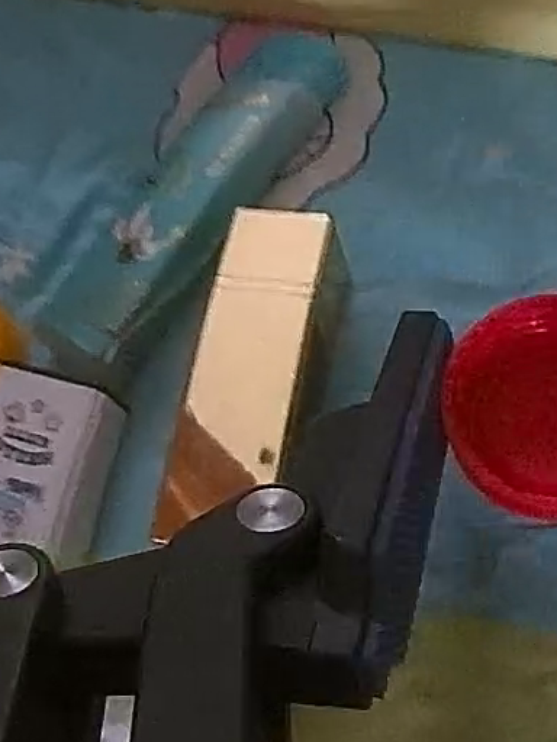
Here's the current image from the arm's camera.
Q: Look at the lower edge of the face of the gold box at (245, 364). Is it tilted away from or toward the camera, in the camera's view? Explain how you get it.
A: Normal (right, down, forward): x=-0.23, y=-0.41, z=-0.88
Result: Toward.
